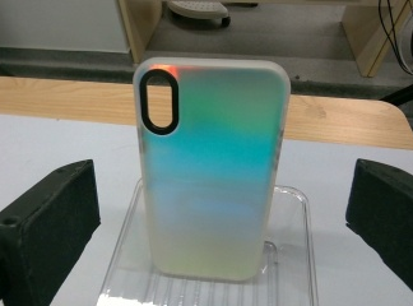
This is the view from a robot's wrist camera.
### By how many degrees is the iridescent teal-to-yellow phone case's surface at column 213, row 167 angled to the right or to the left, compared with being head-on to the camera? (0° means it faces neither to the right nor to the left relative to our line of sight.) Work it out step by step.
Normal (right, down, forward): [-0.10, 0.49, -0.87]
Result: To the left by 6°.

